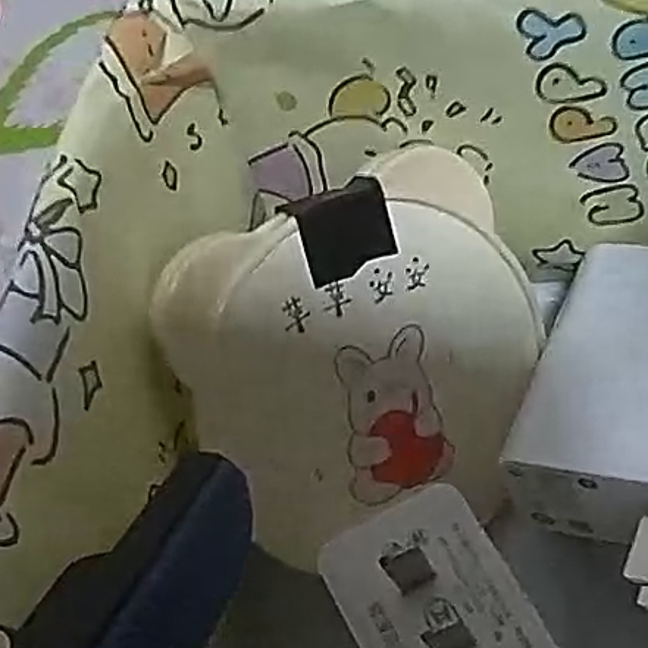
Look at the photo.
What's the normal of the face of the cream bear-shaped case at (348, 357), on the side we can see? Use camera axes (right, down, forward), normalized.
(0.40, 0.12, -0.91)
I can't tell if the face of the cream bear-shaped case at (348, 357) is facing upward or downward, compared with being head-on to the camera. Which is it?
Down.
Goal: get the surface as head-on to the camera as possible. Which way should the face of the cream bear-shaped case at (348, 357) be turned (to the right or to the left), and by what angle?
Turn it 26° left.
